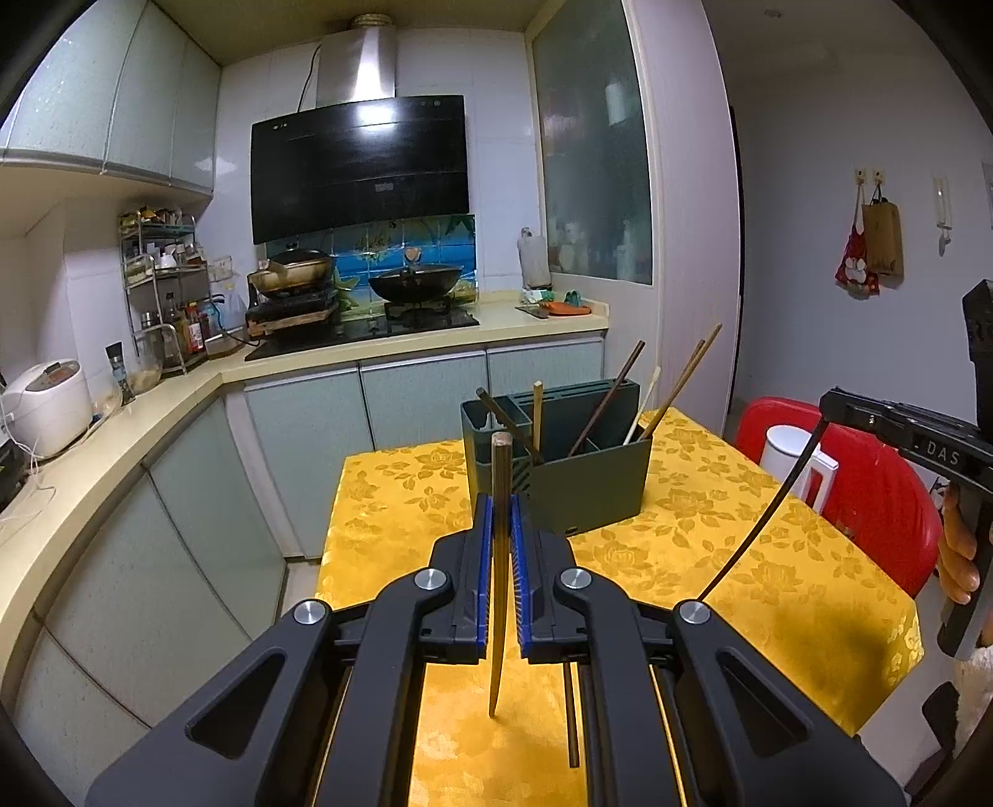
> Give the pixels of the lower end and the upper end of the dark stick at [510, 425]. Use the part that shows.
[543, 462] and [477, 389]
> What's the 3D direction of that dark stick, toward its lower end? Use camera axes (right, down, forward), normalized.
(0.46, 0.53, 0.71)
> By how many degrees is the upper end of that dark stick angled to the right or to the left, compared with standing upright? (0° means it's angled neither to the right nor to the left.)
left by 28°
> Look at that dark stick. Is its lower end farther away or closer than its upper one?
farther away
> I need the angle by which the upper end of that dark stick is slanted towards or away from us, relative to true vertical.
towards by 31°
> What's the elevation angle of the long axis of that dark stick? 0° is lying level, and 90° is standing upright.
52°
